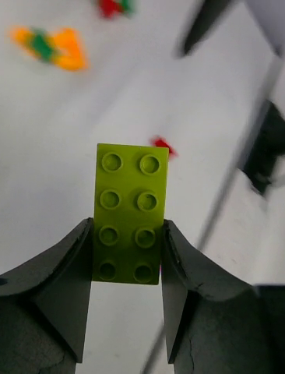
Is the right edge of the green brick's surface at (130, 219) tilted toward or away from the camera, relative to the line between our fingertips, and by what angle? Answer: 3° away
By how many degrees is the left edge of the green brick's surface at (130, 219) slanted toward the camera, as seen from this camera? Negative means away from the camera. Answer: 0
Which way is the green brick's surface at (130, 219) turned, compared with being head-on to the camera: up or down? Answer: down
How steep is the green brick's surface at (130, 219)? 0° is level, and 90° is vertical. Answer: 37°
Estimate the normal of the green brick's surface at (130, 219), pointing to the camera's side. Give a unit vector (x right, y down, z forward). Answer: (0.05, 0.10, -0.99)
